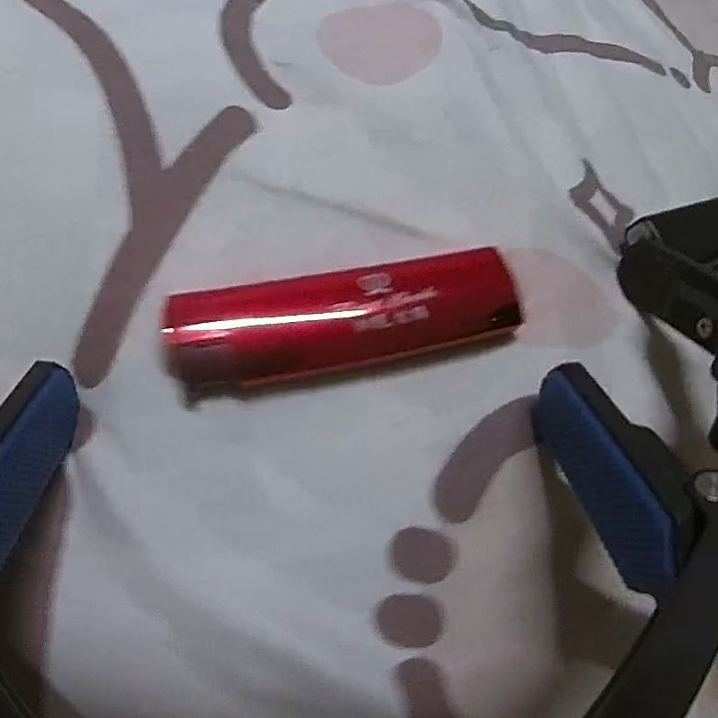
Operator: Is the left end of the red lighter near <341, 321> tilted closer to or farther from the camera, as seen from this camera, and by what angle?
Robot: 17° closer to the camera
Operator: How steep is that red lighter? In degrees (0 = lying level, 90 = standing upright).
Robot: 1°
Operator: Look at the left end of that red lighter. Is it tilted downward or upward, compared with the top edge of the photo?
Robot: downward
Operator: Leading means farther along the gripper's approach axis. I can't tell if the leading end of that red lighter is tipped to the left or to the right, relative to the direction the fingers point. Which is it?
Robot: to the right
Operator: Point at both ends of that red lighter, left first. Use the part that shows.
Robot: <165, 352> and <514, 282>
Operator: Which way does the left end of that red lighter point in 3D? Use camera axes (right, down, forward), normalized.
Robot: x=-0.94, y=0.21, z=-0.28
